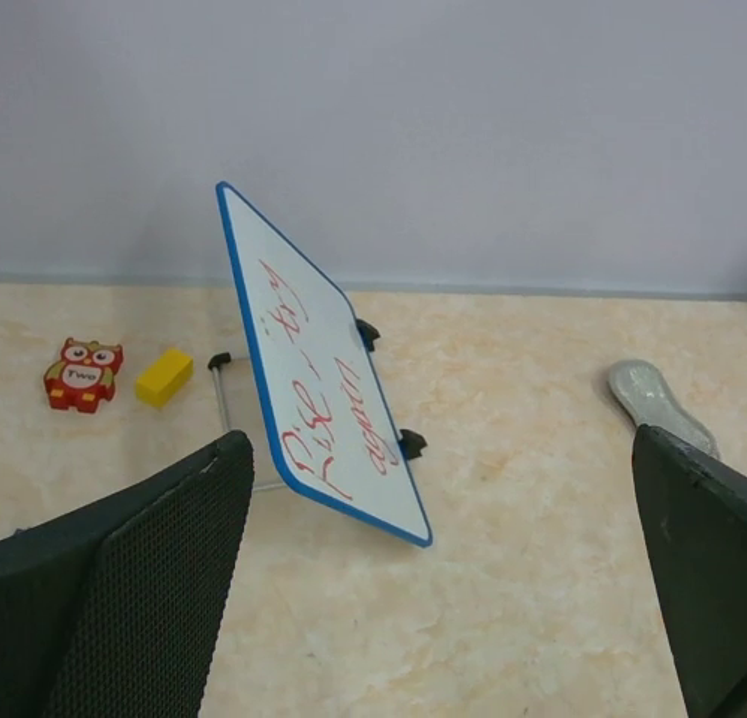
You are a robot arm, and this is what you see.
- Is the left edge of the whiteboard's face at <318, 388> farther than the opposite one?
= no
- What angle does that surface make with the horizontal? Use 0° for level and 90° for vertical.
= 47 degrees
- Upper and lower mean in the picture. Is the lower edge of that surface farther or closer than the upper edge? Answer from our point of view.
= closer
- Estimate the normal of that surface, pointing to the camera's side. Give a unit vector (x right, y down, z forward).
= [0.83, -0.50, -0.26]
